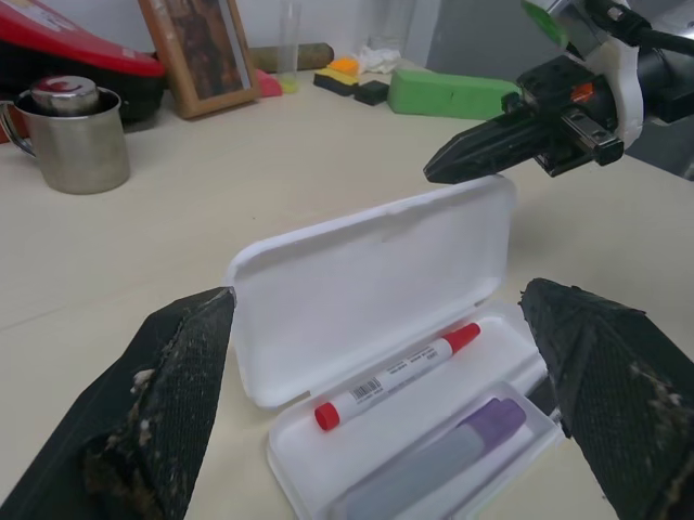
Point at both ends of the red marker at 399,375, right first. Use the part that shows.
479,327 and 318,424
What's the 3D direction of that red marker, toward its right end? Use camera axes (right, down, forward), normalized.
[0.82, -0.33, 0.47]
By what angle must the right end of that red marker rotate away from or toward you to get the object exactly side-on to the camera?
turn it 29° toward me
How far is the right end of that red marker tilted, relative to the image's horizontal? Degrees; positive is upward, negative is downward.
31
